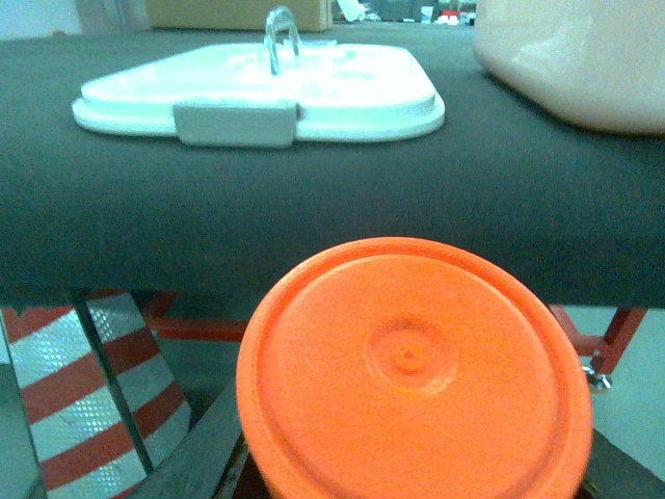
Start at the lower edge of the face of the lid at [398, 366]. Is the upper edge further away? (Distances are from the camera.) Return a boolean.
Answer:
true
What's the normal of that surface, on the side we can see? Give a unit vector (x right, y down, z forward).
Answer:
[0.00, -0.44, -0.90]
